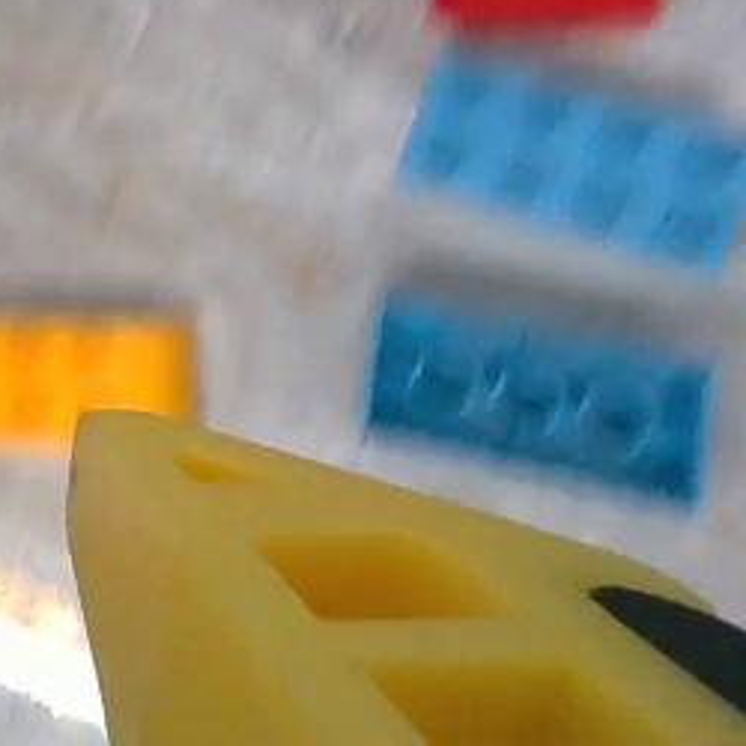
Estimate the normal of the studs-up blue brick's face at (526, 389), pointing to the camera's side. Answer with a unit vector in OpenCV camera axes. [-0.01, 0.16, -0.99]
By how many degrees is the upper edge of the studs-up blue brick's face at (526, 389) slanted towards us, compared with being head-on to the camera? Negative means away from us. 9
